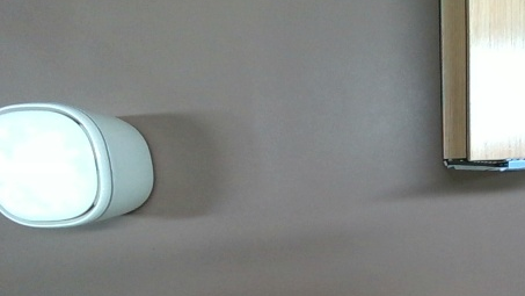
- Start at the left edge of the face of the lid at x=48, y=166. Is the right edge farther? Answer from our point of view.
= No
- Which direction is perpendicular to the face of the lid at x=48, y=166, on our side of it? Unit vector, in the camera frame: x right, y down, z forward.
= (-0.22, -0.03, -0.98)
